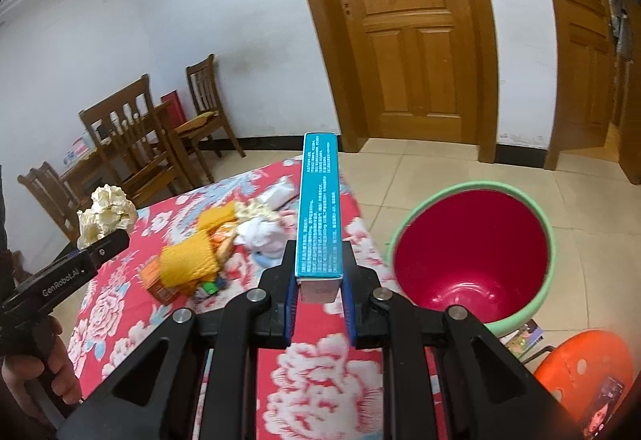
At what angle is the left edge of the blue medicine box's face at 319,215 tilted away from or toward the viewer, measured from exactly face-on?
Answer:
toward the viewer by 1 deg
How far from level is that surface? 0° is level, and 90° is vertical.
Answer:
22 deg
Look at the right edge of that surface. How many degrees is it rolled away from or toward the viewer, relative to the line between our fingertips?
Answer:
0 deg
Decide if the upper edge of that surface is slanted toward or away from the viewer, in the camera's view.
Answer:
away from the viewer
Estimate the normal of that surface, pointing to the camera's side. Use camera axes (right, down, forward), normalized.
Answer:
x=0.01, y=-0.50, z=-0.86
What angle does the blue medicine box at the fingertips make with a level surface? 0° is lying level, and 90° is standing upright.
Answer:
17 deg
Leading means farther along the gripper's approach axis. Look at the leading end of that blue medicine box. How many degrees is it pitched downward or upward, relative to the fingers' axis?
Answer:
upward by 37 deg
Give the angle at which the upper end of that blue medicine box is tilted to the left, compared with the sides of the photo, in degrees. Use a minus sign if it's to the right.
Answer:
0
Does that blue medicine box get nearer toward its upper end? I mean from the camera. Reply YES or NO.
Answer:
NO
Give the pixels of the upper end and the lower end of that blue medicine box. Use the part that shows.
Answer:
320,132 and 320,302
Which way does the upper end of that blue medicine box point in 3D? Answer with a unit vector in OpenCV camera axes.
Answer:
x=0.00, y=-0.87, z=0.50
